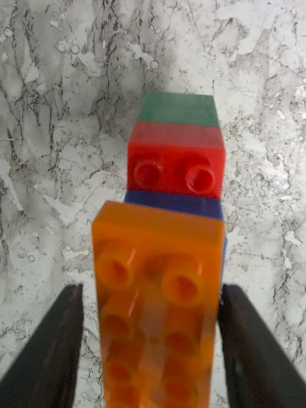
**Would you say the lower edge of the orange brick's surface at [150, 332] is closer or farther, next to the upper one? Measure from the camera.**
Farther.

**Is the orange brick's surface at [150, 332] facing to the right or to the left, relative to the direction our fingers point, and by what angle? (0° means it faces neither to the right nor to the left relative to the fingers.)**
7° left.

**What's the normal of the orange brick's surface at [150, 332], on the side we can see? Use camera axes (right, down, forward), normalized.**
[-0.10, 0.46, -0.88]

